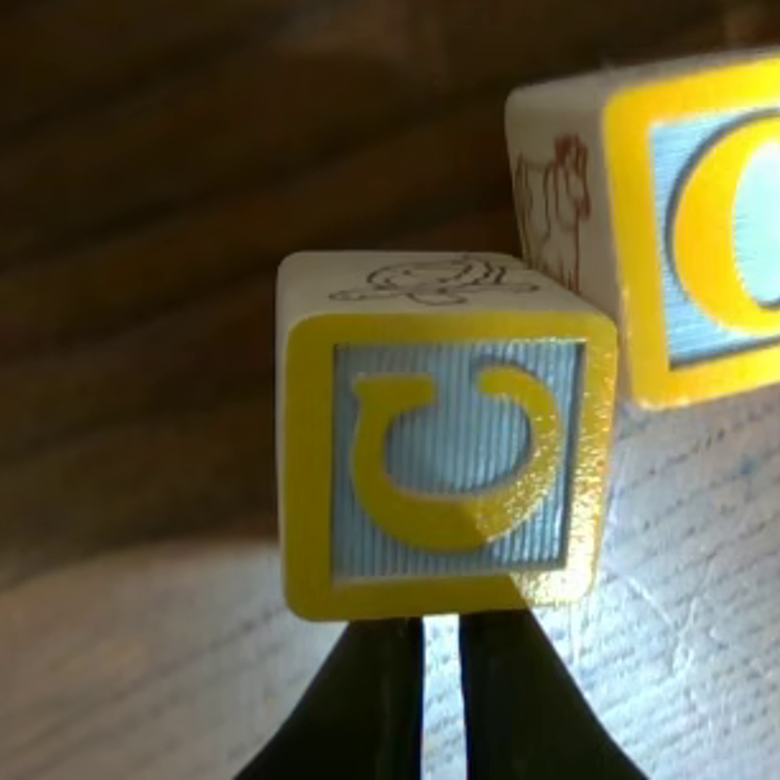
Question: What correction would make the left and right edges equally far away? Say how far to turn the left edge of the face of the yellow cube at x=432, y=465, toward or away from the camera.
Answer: Turn it 9 degrees away from the camera

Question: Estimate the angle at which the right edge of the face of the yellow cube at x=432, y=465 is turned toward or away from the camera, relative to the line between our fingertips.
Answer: 9 degrees away from the camera

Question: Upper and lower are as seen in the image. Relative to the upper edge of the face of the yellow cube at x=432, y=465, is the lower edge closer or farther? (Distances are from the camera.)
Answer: Farther

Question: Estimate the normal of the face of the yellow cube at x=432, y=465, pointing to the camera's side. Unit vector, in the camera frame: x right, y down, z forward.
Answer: [0.09, 0.31, -0.95]

